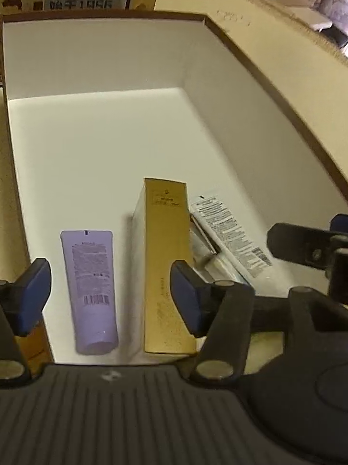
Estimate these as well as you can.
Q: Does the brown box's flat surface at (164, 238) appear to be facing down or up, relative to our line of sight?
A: Up
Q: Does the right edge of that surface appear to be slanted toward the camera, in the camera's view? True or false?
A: False
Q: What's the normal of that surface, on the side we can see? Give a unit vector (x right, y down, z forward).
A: x=0.30, y=-0.51, z=-0.81
